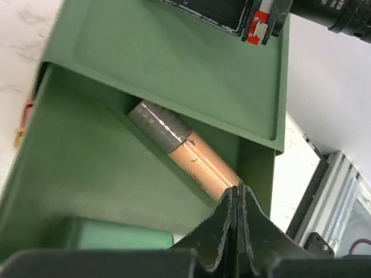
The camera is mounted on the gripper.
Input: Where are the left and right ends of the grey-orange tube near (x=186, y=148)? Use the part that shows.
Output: (x=140, y=103) and (x=230, y=192)
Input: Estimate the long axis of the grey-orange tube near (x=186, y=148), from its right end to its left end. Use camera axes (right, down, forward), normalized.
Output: x=-0.68, y=-0.68, z=-0.28
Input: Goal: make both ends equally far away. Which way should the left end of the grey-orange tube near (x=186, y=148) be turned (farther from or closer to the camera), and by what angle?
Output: turn it 18° farther from the camera
